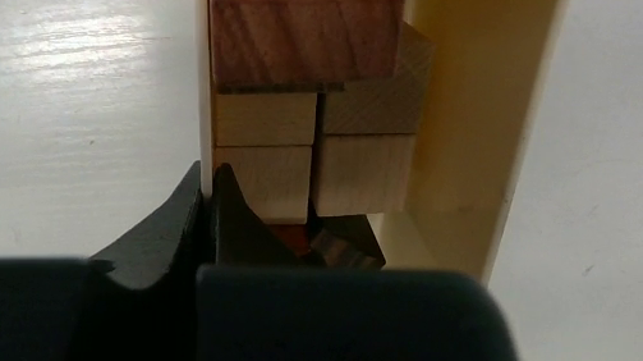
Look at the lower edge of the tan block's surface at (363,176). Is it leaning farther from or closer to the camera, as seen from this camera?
Farther.
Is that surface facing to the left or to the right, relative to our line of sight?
Right.
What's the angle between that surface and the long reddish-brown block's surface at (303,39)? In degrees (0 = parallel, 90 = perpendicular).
1 degree.
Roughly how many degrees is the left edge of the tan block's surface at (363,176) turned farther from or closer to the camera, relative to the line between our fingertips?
3 degrees closer.
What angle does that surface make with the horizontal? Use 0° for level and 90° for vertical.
2 degrees.
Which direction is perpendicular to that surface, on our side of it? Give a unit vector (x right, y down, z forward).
[0.18, 0.58, -0.79]
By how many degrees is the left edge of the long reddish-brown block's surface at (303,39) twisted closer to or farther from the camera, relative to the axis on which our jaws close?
2 degrees closer.
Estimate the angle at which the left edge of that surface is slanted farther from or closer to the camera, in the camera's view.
9 degrees closer.
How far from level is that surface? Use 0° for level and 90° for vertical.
2 degrees.
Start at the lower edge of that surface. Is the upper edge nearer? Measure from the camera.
Yes.
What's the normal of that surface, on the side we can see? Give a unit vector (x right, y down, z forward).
[0.17, 0.57, -0.80]
